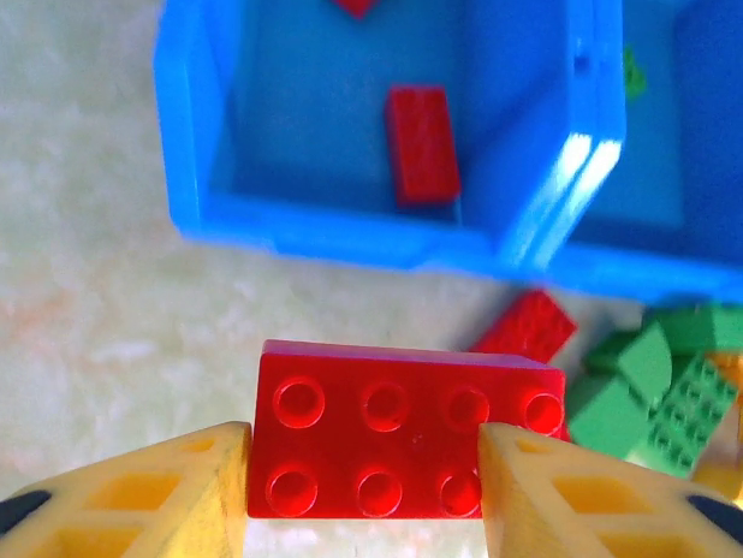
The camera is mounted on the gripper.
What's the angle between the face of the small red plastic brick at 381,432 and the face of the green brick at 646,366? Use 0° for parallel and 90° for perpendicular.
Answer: 10°.
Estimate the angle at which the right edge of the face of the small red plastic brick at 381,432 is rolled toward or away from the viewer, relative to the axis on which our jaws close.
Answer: Away from the viewer by 9°.
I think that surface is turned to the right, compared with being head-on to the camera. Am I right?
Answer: Yes.
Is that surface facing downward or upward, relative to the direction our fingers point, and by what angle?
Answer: Upward by 30°.
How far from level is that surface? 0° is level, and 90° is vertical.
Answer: 10°.
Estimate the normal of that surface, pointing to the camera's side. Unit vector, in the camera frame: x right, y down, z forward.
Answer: [0.16, 0.00, -0.99]
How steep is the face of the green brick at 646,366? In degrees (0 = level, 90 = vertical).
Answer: 1°.
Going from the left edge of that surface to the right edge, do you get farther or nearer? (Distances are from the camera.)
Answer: Farther.
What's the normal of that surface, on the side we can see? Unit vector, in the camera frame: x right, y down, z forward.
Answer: [0.19, -0.17, -0.97]
